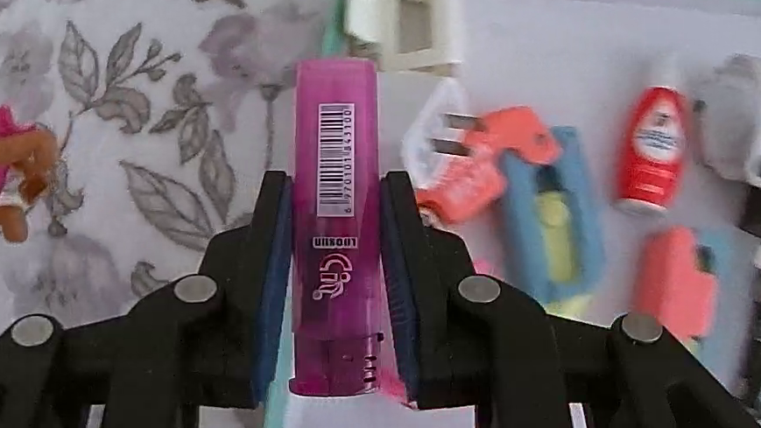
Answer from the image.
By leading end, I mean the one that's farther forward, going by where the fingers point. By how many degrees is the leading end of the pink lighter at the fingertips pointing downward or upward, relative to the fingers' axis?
Up by 54 deg

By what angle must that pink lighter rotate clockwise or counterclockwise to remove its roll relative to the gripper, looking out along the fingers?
0 deg

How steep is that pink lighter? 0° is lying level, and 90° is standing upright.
5 deg

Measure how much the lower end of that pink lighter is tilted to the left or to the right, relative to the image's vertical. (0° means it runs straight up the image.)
0 deg

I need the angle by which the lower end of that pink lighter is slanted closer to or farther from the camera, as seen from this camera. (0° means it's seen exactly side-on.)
Closer by 2 deg

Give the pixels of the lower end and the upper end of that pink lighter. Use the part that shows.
(x=337, y=396) and (x=336, y=58)

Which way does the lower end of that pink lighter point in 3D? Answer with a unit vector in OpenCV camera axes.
(0.02, 1.00, -0.06)

